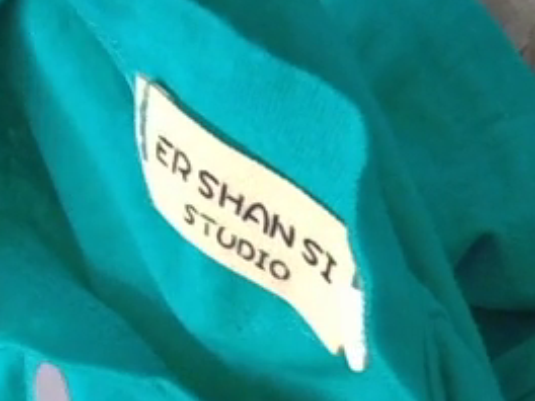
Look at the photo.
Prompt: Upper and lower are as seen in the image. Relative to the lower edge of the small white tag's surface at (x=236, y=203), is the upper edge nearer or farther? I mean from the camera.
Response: nearer

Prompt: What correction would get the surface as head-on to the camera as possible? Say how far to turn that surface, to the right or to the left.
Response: turn it to the right by 52°

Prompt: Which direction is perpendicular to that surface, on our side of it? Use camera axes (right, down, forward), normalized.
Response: [-0.75, 0.22, -0.62]

